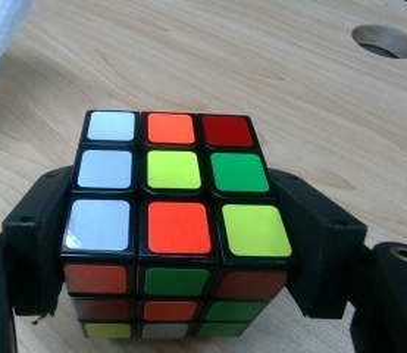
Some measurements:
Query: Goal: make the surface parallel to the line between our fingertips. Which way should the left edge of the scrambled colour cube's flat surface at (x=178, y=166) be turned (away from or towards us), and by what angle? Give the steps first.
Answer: Normal (right, down, forward): x=0.20, y=-0.63, z=-0.75
Line between the fingertips: x=0.98, y=0.01, z=0.22
Result: Turn it 2° away from us.
